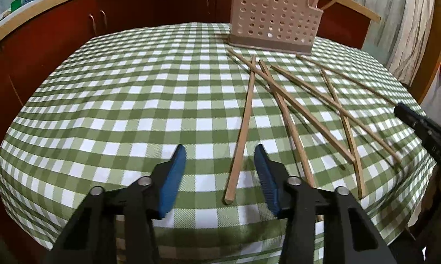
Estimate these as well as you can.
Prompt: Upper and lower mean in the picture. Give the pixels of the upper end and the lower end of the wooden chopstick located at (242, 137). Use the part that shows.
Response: (253, 69) and (228, 204)

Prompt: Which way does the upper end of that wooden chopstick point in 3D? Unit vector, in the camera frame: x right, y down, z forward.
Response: x=0.23, y=-0.74, z=0.63

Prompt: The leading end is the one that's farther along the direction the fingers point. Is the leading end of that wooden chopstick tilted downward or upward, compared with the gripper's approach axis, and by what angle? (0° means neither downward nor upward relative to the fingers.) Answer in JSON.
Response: {"direction": "up", "degrees": 26}

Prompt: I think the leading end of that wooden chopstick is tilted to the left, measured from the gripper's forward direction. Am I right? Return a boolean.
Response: False

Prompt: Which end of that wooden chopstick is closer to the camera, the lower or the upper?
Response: The lower end

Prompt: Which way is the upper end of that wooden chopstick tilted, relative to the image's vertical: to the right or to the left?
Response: Right

